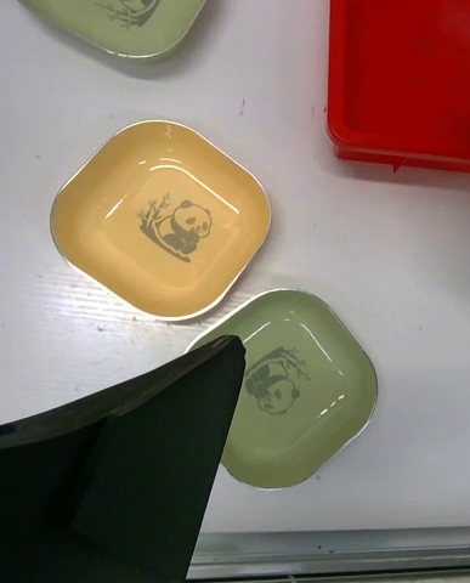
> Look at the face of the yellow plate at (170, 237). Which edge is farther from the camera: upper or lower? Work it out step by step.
Normal (right, down, forward): [-0.03, -0.11, -0.99]
Result: the upper edge
